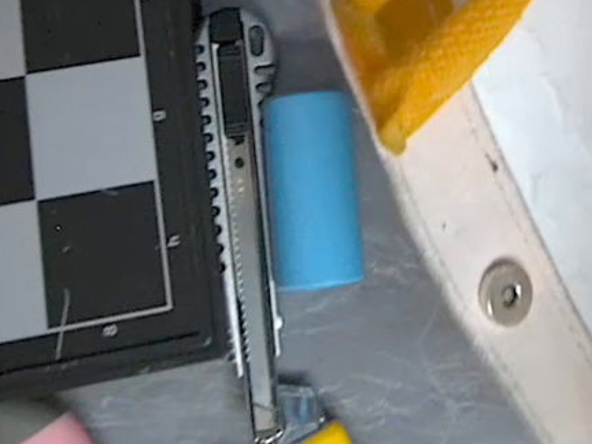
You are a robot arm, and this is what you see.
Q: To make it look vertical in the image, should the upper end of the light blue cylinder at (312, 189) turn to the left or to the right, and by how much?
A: Turn it right by 3°
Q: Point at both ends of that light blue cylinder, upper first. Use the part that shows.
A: (307, 92) and (317, 290)
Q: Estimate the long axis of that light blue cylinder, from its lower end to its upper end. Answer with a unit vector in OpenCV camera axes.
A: [-0.06, -1.00, -0.01]
